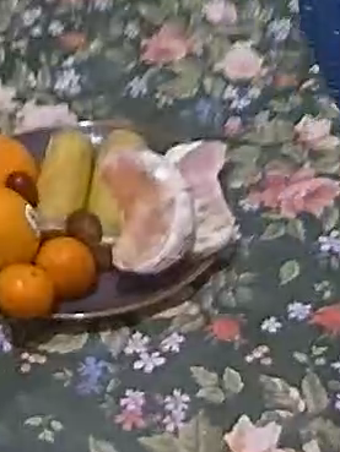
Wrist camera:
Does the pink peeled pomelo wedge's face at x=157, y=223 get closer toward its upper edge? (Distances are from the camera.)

no

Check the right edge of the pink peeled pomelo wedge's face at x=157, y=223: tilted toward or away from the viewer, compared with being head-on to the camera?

toward

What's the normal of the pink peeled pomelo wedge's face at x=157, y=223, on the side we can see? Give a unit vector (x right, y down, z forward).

x=-0.31, y=-0.53, z=-0.79

